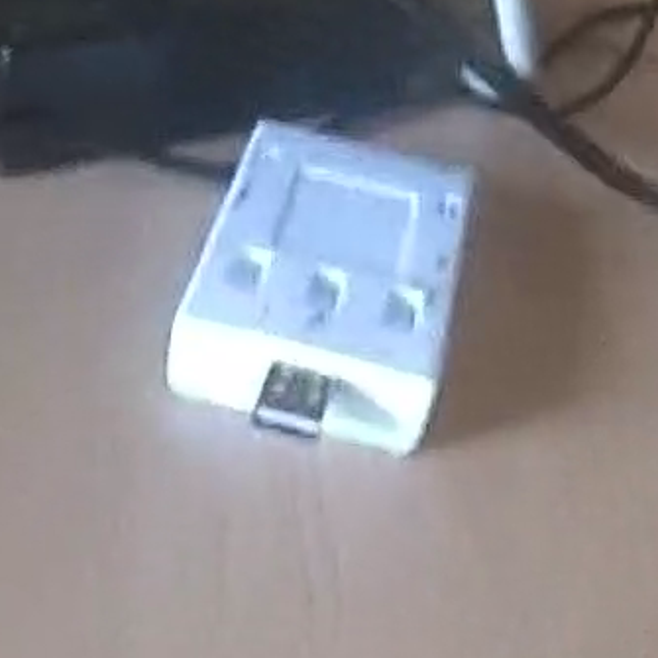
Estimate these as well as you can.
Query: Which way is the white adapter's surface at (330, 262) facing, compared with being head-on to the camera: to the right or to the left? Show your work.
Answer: Normal (right, down, forward): (0.17, -0.77, -0.61)
Result: right
